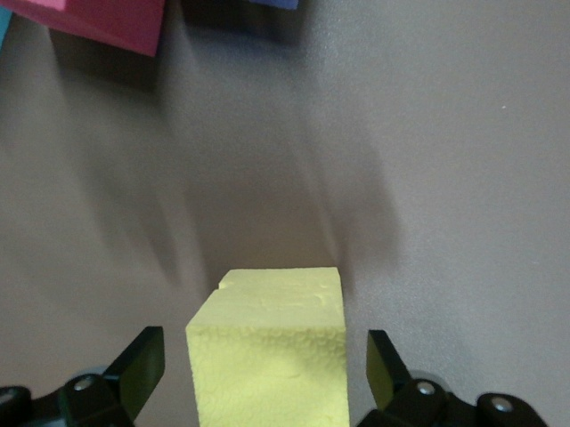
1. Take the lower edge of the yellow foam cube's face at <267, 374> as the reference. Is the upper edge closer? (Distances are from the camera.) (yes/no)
yes
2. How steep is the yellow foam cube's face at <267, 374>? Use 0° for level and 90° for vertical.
1 degree
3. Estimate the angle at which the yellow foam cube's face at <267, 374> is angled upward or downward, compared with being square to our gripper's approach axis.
4 degrees downward
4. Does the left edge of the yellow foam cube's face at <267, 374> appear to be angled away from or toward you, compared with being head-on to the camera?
away from me
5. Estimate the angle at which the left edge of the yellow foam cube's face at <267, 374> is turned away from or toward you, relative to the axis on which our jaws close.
6 degrees away from me
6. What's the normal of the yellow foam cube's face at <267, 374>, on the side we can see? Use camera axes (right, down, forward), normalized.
[-0.12, 0.15, -0.98]
